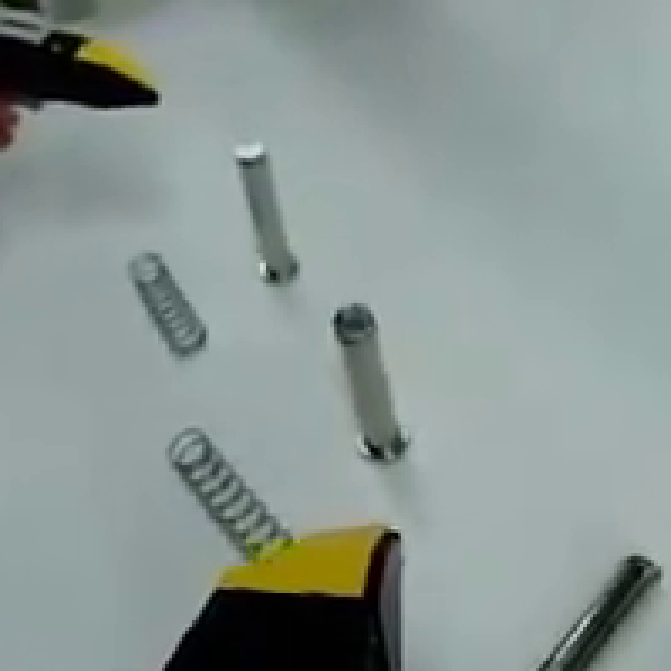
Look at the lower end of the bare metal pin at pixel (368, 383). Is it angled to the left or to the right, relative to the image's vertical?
to the right

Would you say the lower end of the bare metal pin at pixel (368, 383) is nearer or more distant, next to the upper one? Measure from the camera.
more distant

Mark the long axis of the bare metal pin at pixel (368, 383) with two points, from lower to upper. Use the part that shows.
(388, 461) and (350, 304)

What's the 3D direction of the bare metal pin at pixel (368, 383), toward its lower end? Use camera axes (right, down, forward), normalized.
(0.17, 0.70, 0.69)

